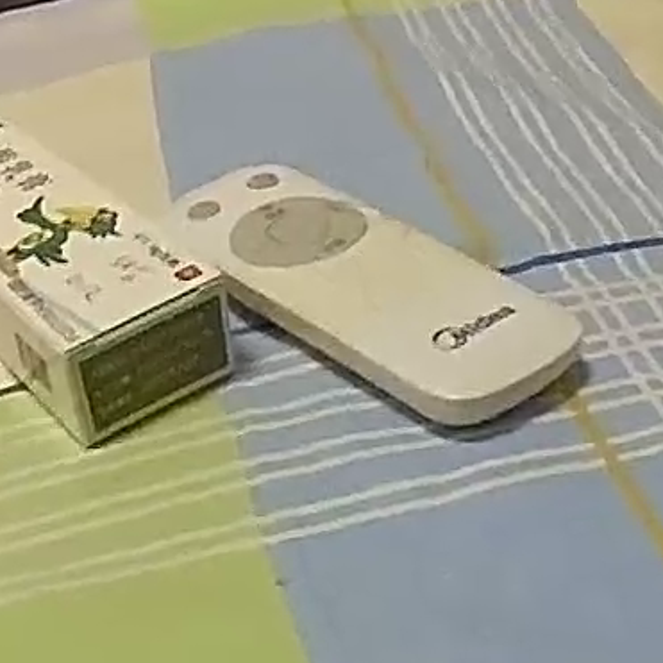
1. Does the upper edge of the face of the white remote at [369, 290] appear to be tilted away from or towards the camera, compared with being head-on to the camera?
Away
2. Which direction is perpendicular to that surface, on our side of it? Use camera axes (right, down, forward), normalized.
x=-0.10, y=-0.79, z=-0.60
